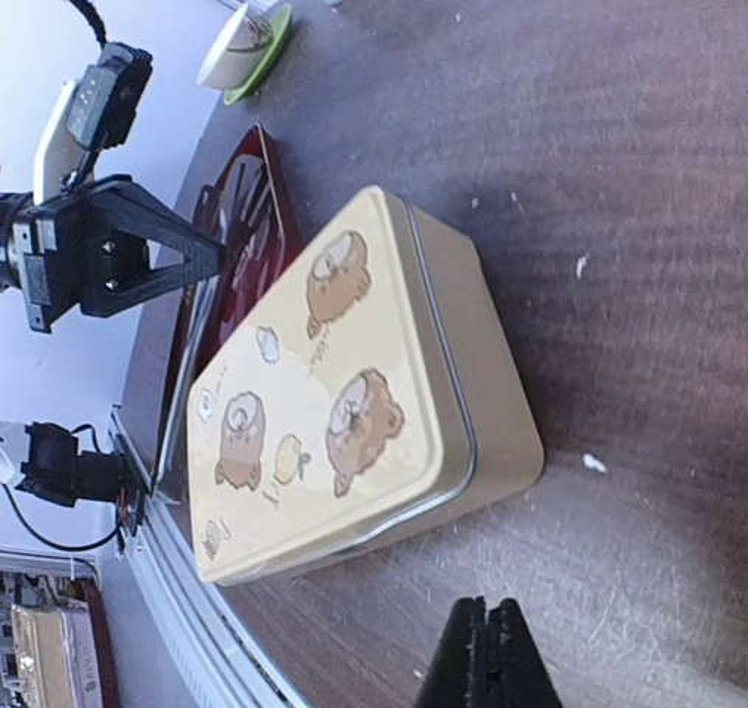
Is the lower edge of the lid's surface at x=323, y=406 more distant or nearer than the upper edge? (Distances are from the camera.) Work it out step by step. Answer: Normal (right, down, forward): [-0.77, -0.18, -0.61]
Result: Nearer.
